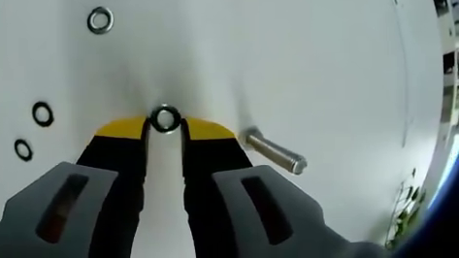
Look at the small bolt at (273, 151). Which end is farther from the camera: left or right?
Left.
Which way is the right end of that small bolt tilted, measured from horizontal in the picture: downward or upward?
Down.
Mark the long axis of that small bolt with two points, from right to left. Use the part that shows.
(303, 170) and (243, 132)
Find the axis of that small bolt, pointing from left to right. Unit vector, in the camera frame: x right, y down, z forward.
x=0.33, y=0.26, z=-0.91
